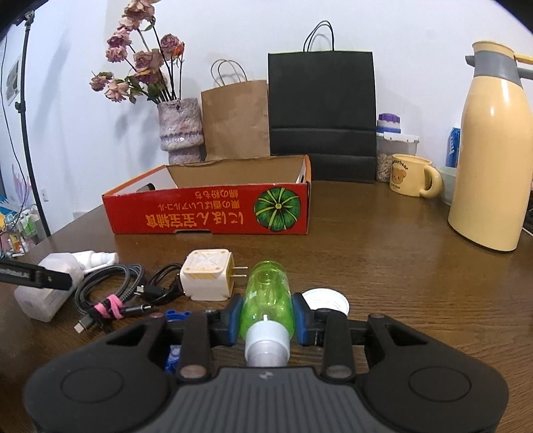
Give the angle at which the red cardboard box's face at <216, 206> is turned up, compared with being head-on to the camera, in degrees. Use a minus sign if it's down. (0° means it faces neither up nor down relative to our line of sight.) -25
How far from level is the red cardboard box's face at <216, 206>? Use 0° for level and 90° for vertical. 87°
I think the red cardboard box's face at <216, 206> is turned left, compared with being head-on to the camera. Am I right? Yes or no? Yes
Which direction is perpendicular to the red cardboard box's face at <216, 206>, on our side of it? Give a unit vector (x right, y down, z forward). [-0.13, 0.43, -0.89]
